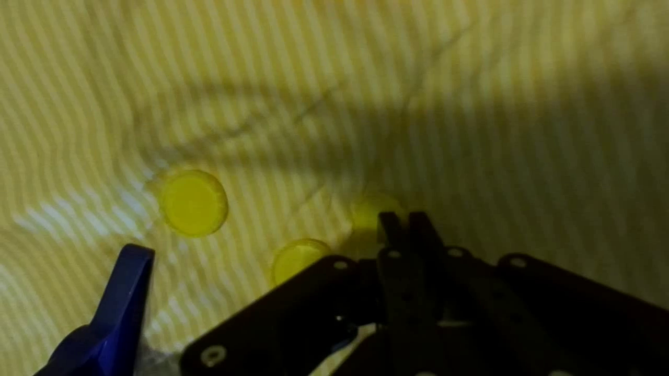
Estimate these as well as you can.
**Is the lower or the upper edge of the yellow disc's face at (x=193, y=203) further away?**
The lower edge.

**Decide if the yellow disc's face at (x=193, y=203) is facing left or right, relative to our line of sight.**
Left.

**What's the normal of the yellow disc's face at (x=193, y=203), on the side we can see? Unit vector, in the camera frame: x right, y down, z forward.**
(-0.20, 0.18, -0.96)

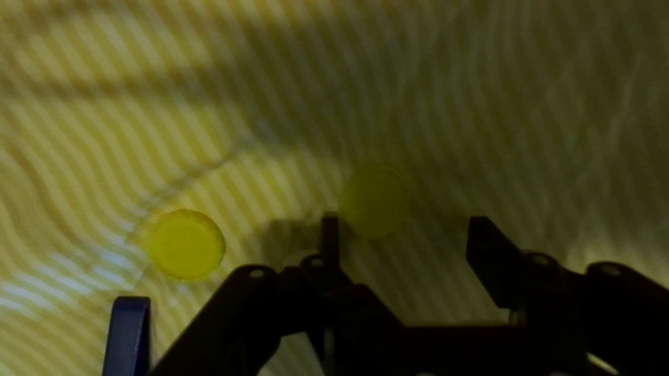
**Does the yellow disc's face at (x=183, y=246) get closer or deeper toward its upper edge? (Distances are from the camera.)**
Closer.

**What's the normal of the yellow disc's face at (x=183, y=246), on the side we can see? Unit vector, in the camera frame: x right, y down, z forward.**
(0.04, 0.32, -0.95)

